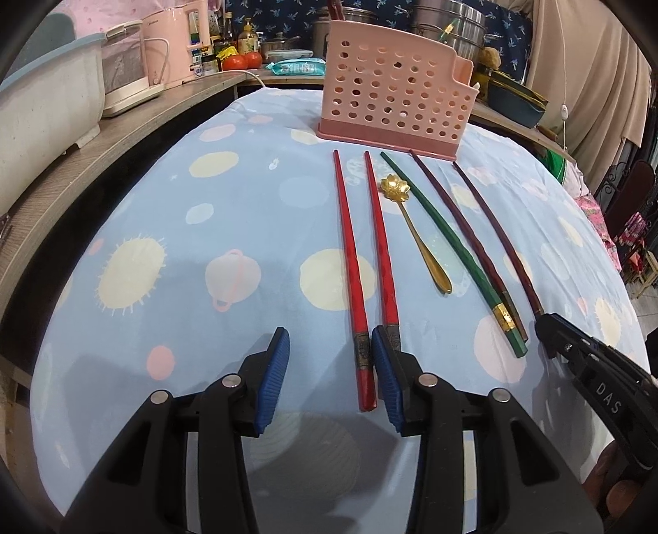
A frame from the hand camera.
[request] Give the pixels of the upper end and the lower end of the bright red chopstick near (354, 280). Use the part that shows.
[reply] (335, 150) and (368, 410)
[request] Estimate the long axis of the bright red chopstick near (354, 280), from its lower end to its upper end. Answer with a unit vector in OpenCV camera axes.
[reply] (-0.05, -0.79, 0.61)
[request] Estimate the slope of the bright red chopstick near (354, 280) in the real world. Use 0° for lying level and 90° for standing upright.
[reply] 1 degree.
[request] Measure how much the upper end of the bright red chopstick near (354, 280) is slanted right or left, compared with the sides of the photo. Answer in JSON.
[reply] {"direction": "left", "degrees": 7}
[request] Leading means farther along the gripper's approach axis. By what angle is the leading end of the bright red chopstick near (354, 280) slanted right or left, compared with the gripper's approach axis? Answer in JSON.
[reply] {"direction": "left", "degrees": 3}
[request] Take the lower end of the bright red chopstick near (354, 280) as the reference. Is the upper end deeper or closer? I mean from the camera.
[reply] Deeper.
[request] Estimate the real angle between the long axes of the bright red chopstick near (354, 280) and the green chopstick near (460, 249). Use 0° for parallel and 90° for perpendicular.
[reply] 13 degrees.
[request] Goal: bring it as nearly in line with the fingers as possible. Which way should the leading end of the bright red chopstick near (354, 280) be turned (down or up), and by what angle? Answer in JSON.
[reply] {"turn": "down", "degrees": 37}
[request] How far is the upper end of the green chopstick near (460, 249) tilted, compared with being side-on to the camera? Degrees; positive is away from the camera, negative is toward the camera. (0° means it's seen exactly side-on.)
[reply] 32
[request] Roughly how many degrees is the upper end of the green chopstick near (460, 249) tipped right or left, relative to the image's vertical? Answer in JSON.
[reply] {"direction": "left", "degrees": 35}
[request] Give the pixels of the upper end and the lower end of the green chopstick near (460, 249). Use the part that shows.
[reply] (380, 152) and (523, 356)
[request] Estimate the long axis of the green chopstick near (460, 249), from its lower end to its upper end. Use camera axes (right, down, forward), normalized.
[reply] (-0.27, -0.77, 0.58)
